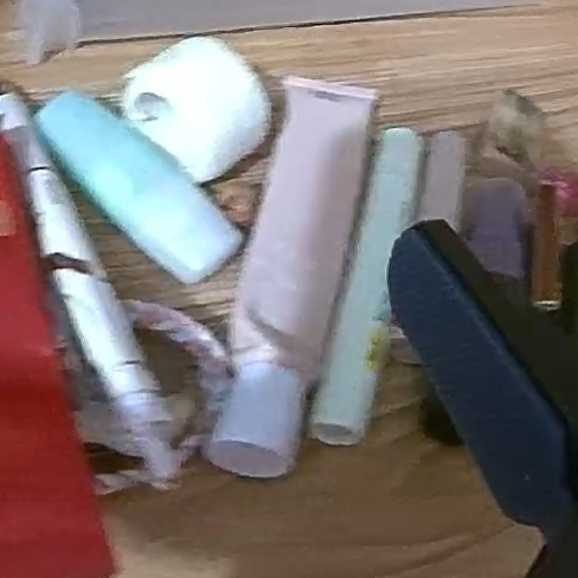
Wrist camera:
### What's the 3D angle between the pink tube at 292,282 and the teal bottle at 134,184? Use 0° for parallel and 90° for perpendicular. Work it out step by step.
Ends: upper 337,84; lower 233,475
Axis, lower to upper (right, down, forward): [0.19, -0.77, 0.61]
Other ends: lower 220,271; upper 50,95
Other axis, upper to lower: [0.71, 0.70, -0.08]
Result: 63°.

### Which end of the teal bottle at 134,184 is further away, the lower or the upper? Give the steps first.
Ends: upper 50,95; lower 220,271
Axis, lower to upper (right, down, forward): [-0.71, -0.70, 0.08]
Result: Upper.

